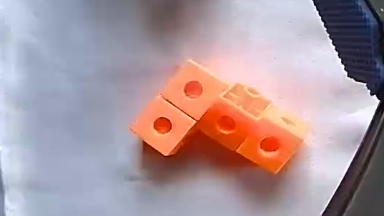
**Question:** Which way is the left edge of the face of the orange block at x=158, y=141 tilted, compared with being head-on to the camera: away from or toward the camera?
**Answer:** away from the camera

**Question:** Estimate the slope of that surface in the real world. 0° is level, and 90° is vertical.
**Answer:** 8 deg

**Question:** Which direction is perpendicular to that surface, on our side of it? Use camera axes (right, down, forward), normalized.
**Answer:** x=-0.22, y=-0.04, z=-0.98

